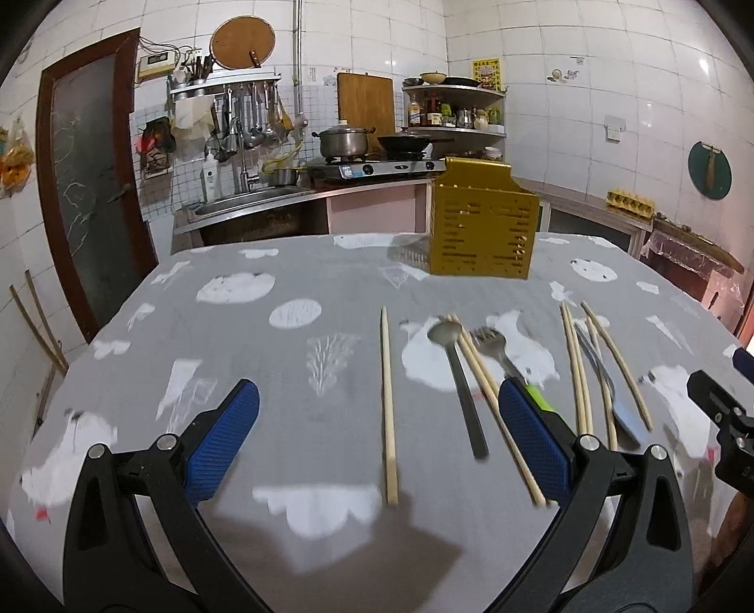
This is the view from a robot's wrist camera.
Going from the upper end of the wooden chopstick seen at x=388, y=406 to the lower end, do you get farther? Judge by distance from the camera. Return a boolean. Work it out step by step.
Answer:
Ends: lower x=392, y=505; upper x=383, y=306
Axis, upper to lower (right, down, forward): (0.01, 0.51, -0.86)
Result: False
